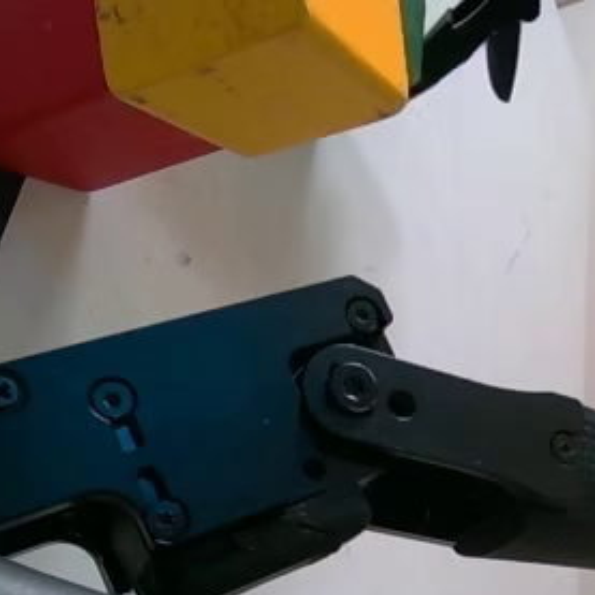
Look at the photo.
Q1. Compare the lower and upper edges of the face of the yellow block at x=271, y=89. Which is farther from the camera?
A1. Lower.

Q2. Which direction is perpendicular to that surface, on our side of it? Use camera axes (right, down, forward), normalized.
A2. [0.09, 0.97, -0.24]

